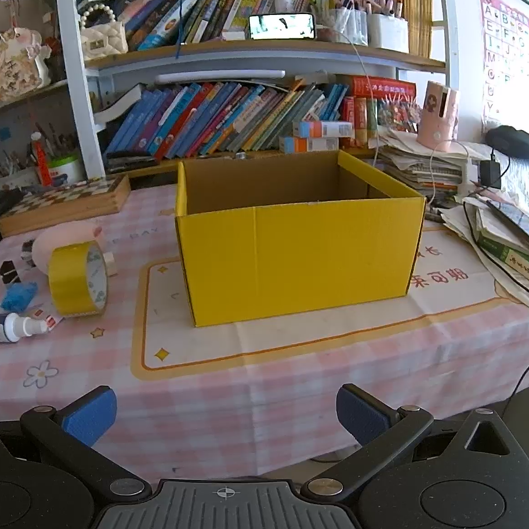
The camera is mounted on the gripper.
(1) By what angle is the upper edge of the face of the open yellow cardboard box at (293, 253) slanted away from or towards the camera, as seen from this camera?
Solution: 30 degrees towards the camera
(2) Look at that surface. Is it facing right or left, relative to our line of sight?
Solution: right
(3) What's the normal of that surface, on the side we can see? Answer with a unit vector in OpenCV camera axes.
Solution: (0.20, 0.51, -0.84)
